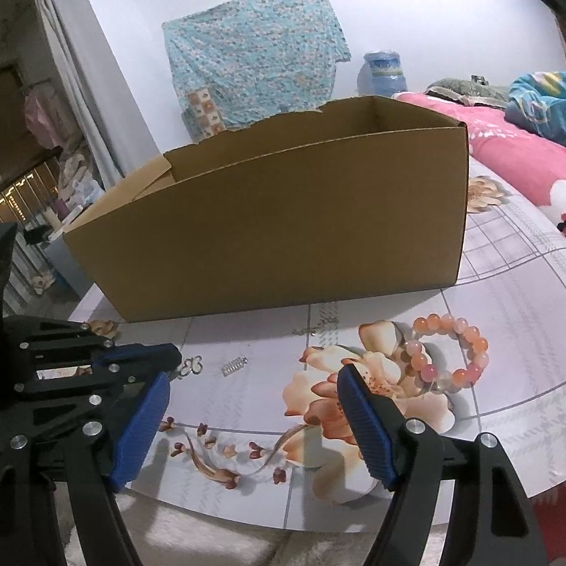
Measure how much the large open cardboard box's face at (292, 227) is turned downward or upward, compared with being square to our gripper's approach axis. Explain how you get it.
Normal (right, down, forward): (-0.08, 0.69, -0.72)
Fingers: (-0.11, -0.19, 0.97)
Result: down by 33 degrees
